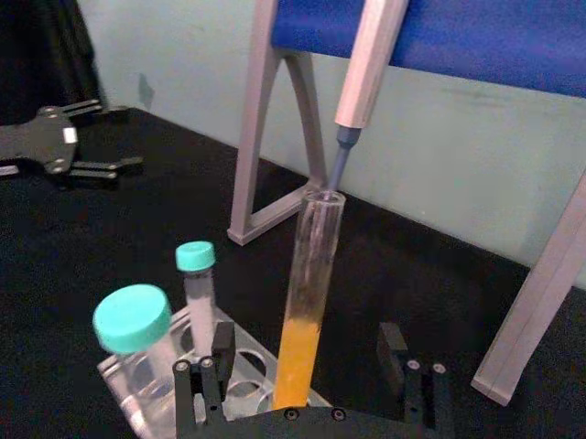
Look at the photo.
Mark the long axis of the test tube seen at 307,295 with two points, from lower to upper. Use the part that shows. 288,412 and 325,190
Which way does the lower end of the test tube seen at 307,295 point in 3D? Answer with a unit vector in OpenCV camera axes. [-0.13, 0.92, 0.37]
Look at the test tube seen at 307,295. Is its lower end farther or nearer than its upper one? Farther.
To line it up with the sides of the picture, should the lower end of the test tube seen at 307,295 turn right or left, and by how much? Turn it right by 10 deg.
